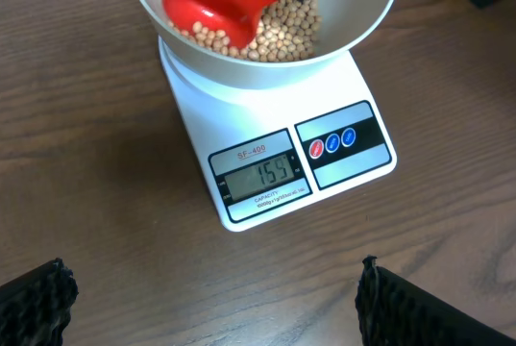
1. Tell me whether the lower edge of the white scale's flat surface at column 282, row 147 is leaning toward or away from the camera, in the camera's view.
toward
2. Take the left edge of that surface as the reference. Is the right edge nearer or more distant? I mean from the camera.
more distant
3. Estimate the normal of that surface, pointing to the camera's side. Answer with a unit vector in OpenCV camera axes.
(0.20, -0.14, -0.97)
